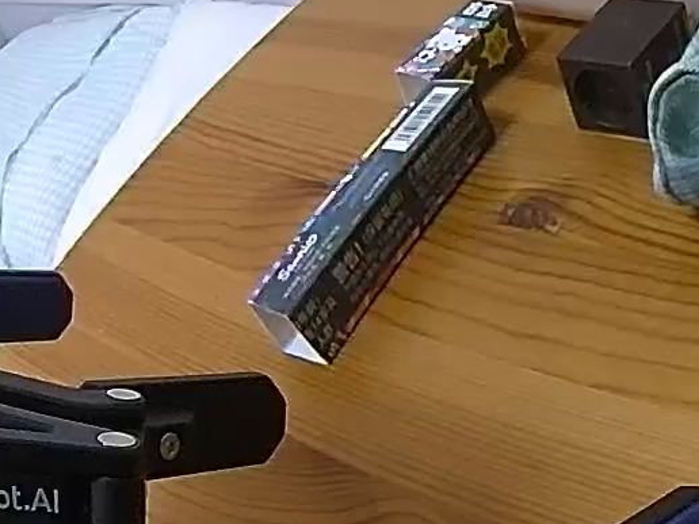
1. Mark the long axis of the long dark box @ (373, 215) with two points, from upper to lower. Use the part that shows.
(475, 89) and (280, 347)
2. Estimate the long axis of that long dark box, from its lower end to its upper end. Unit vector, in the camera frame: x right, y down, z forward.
[0.57, -0.71, 0.42]
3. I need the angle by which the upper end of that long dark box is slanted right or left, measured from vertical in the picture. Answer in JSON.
{"direction": "right", "degrees": 37}
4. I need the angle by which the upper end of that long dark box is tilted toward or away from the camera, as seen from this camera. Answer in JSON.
{"direction": "away", "degrees": 28}
